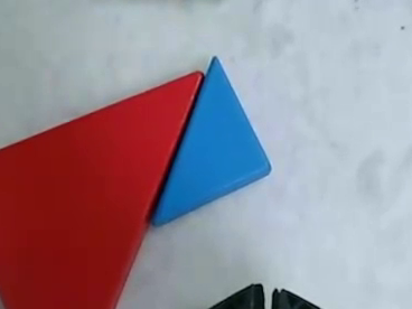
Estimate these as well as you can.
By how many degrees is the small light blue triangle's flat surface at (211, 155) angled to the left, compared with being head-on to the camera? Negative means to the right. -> 3
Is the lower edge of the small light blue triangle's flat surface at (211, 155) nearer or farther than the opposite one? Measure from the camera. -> nearer
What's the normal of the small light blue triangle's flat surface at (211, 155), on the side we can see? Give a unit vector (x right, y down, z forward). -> x=-0.05, y=-0.26, z=-0.97
